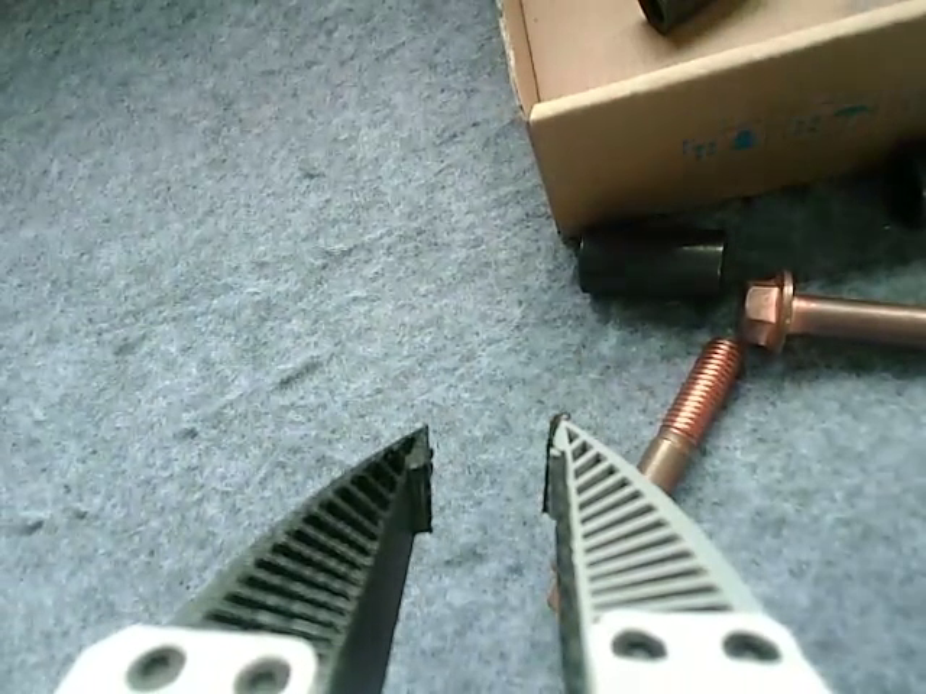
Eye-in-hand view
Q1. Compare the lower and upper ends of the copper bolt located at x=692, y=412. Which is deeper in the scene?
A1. Upper

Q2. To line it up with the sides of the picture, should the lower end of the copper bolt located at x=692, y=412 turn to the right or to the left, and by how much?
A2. Turn it 29° right

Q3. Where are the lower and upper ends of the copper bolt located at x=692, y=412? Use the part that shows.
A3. x=653, y=484 and x=732, y=339

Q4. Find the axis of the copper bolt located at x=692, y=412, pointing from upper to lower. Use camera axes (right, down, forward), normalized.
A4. [-0.54, 0.81, -0.25]

